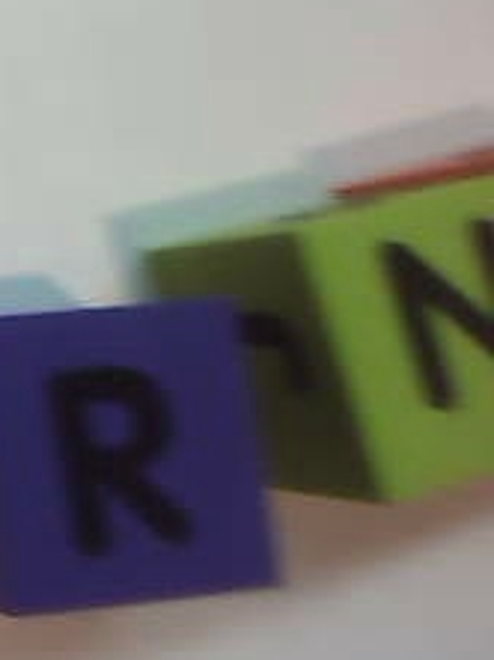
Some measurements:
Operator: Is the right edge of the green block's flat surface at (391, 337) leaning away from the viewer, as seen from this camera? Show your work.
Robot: Normal (right, down, forward): [0.56, -0.05, -0.83]
Result: Yes
